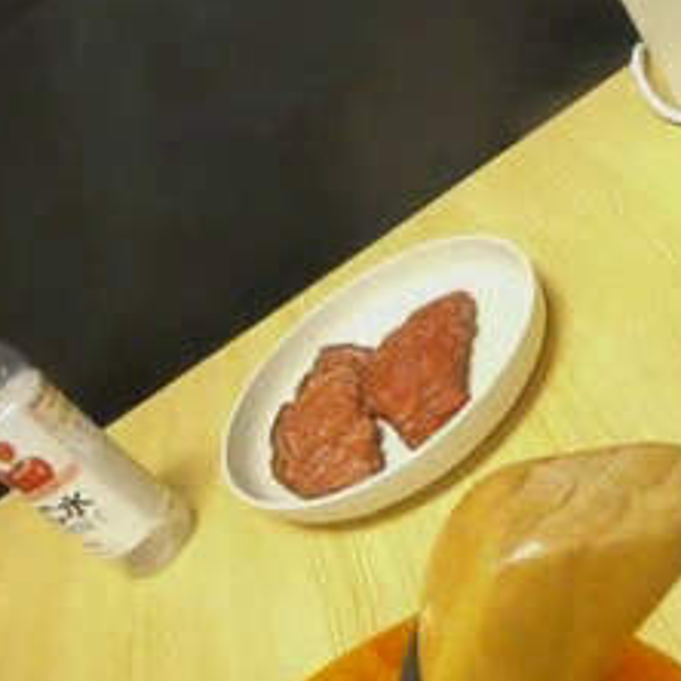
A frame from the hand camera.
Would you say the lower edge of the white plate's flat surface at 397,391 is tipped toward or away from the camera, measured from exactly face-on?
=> Toward.
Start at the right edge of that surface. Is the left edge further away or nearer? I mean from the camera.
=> Further away.
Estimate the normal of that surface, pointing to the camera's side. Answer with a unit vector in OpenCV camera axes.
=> [-0.59, -0.65, -0.48]
